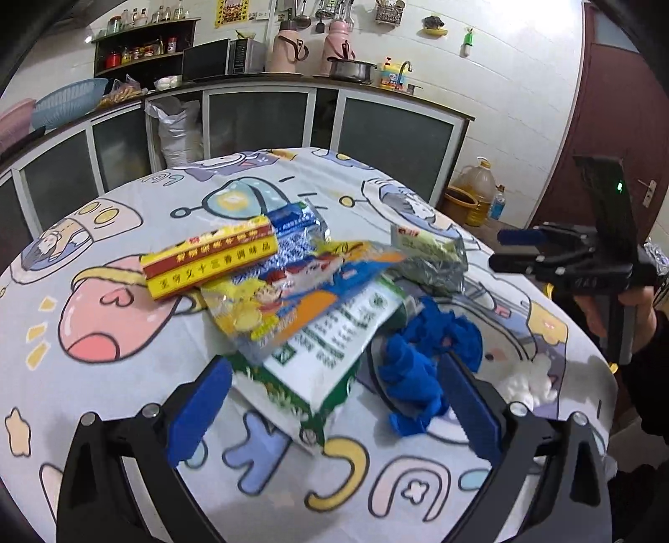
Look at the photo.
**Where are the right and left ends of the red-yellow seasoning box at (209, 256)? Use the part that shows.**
(275, 233) and (146, 283)

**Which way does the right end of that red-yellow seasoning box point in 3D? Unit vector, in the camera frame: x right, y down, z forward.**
[0.80, -0.34, 0.50]

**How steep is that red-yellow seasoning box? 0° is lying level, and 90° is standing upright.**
3 deg

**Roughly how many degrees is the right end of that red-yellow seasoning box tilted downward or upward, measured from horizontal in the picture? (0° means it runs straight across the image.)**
up by 21 deg

